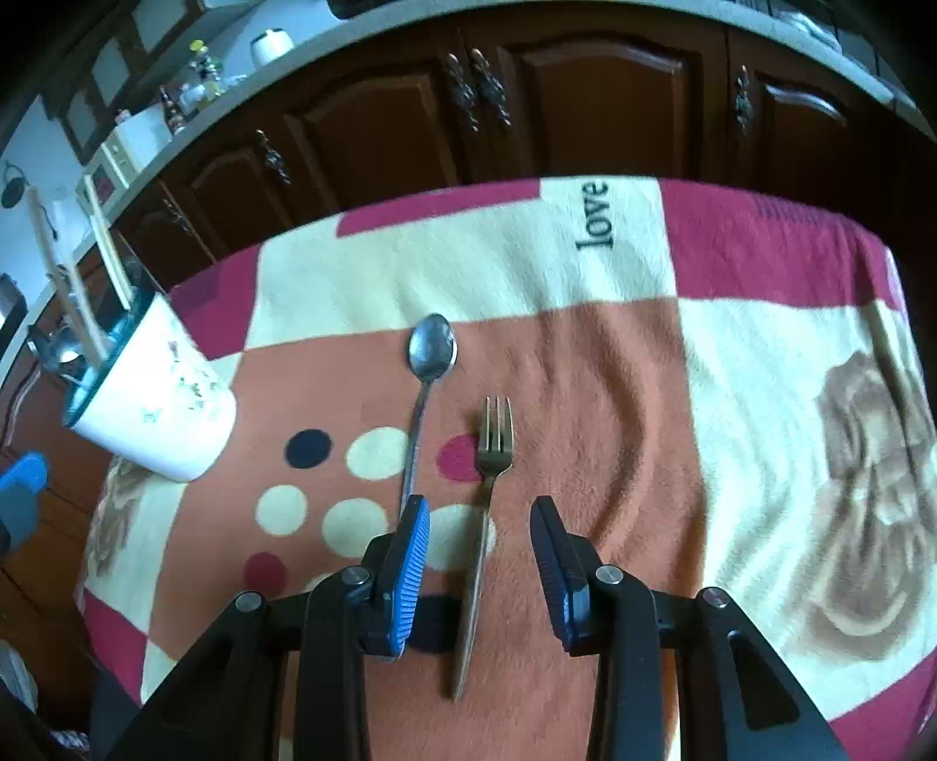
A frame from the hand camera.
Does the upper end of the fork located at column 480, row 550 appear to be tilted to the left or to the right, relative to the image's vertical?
to the right
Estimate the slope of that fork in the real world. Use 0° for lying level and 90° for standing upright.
1°
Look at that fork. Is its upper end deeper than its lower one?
yes
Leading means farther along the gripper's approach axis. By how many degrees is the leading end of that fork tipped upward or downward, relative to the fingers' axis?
45° upward
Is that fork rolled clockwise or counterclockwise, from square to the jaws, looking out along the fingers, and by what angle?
12° clockwise
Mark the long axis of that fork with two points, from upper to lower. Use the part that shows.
column 501, row 396 and column 454, row 700
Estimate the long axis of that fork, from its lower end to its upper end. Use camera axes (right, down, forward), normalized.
x=0.16, y=-0.80, z=0.57
